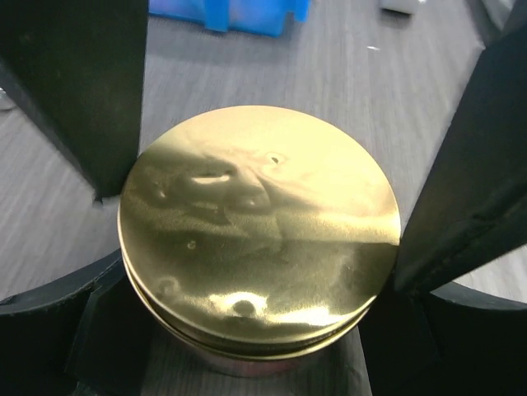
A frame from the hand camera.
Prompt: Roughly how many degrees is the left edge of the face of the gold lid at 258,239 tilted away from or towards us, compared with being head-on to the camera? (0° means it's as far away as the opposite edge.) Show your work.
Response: Normal (right, down, forward): [0.06, -0.54, -0.84]
Result: Towards by 3 deg

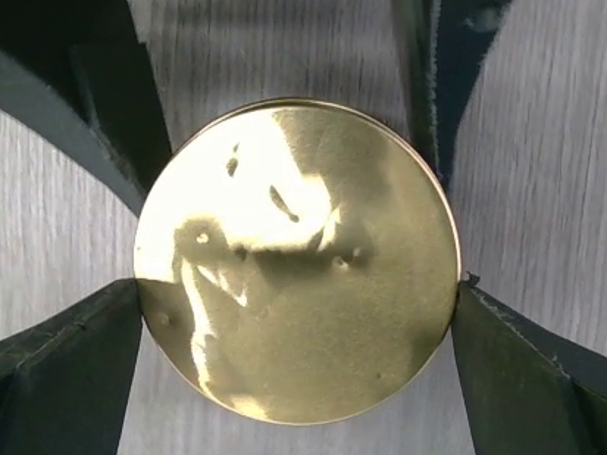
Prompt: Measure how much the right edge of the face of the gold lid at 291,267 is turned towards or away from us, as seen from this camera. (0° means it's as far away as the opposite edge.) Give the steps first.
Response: Normal (right, down, forward): [-0.05, 0.15, -0.99]
Result: Towards by 4 deg

